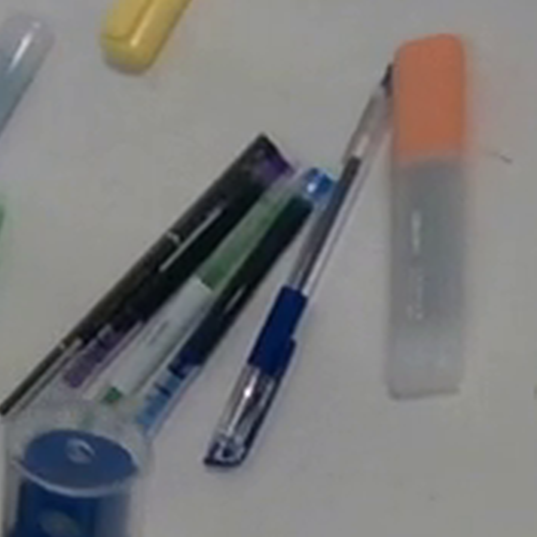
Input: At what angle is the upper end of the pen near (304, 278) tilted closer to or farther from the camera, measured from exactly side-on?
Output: farther by 16 degrees
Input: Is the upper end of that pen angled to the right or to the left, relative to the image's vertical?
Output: right
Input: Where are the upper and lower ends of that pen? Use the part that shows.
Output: (395, 70) and (220, 470)
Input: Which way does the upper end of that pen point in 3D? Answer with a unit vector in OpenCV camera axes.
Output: (0.39, -0.88, 0.26)
